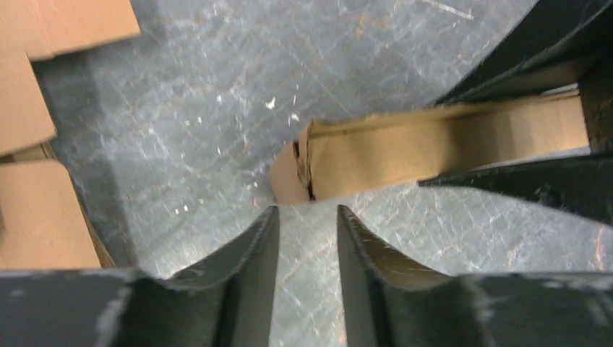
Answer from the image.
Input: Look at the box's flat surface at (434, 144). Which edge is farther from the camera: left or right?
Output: right
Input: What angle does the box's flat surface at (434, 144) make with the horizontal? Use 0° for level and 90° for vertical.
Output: 10°
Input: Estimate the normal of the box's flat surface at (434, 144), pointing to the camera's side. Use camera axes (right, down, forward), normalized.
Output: [0.22, 0.02, -0.98]
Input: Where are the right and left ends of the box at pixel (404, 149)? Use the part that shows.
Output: (583, 114) and (268, 176)
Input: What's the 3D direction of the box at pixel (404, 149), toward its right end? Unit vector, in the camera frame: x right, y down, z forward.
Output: [0.96, -0.19, 0.20]
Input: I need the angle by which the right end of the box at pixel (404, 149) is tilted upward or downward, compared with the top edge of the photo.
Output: up by 11°
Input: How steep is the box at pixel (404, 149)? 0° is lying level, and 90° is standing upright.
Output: 0°
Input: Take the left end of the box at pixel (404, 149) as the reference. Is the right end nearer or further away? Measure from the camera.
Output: further away
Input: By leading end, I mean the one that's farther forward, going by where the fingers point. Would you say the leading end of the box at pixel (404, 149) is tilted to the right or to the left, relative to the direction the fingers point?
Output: right
